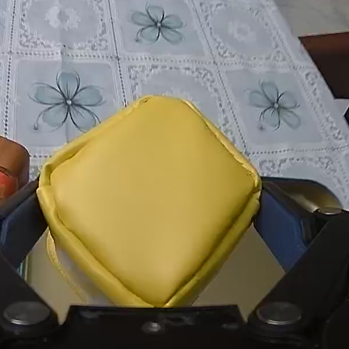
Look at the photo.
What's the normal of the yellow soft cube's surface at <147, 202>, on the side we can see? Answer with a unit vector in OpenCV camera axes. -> [0.11, -0.42, -0.90]
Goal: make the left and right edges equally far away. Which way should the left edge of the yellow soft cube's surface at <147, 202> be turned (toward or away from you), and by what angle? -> turn it 4° away from me
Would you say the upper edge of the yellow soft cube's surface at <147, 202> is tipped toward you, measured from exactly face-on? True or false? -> false
